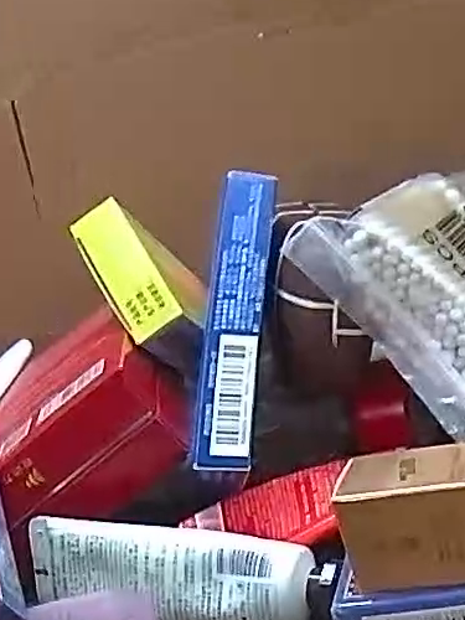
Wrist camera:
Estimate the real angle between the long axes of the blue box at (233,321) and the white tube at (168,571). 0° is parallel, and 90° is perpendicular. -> 75 degrees.
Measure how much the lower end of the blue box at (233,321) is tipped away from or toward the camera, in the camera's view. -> Toward by 26 degrees.
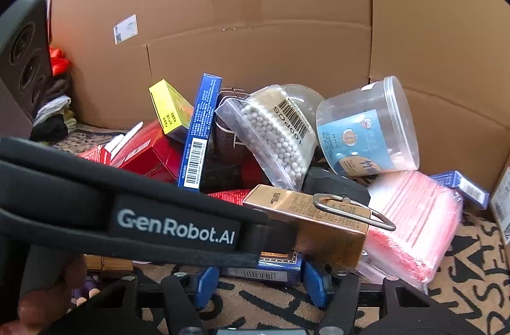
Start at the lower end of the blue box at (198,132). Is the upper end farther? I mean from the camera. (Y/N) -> Y
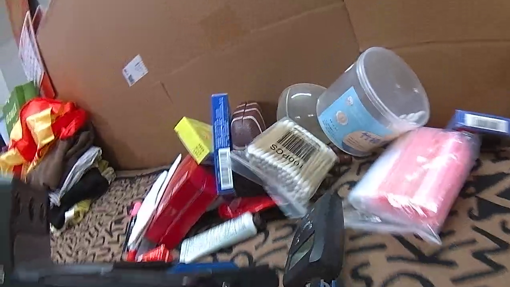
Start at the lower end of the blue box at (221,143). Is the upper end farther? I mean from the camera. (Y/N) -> Y
